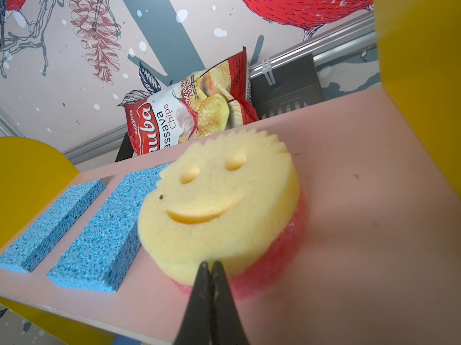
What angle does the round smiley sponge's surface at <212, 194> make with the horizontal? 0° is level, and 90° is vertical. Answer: 5°
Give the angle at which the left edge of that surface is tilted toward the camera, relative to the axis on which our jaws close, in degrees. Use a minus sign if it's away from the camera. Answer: -22
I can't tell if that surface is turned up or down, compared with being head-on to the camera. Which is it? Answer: Up
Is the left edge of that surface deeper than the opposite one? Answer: Yes
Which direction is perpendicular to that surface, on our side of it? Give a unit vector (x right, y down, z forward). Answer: [-0.33, -0.73, -0.60]
